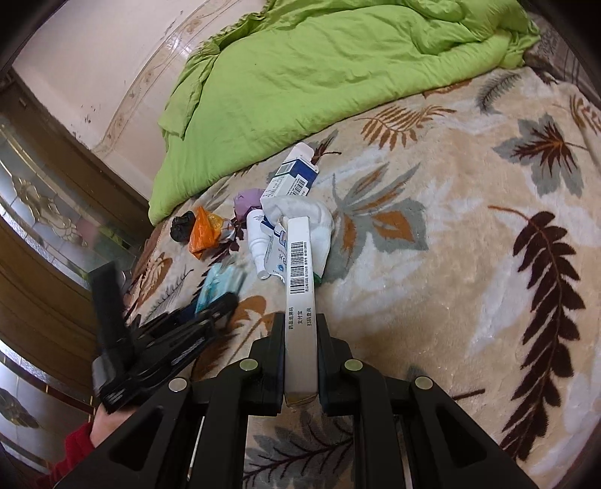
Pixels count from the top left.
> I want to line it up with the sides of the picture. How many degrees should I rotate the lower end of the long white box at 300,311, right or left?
Turn it 1 deg left
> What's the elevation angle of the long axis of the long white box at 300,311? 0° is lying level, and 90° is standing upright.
2 deg
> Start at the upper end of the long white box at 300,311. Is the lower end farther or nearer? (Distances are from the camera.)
Nearer
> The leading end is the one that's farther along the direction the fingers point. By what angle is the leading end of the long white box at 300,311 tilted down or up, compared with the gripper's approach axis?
37 deg up
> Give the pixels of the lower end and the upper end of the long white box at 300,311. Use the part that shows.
302,406 and 298,216
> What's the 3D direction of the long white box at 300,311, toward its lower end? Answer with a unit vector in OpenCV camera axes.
x=0.02, y=0.74, z=-0.67
